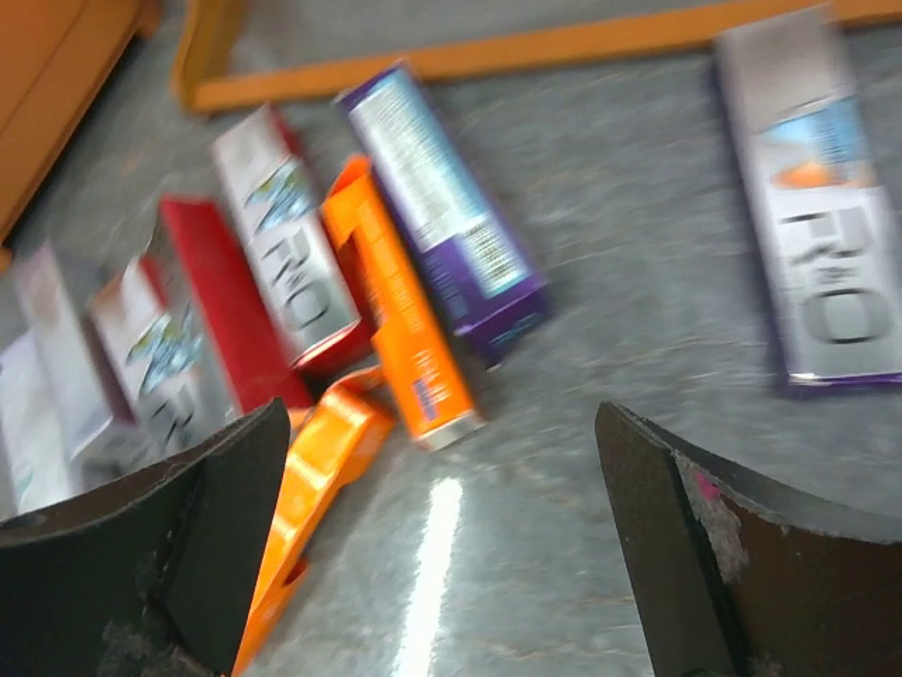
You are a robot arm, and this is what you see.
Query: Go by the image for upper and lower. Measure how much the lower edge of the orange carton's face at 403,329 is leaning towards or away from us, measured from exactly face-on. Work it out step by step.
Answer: Normal (right, down, forward): (-0.34, -0.24, -0.91)
Result: Towards by 16°.
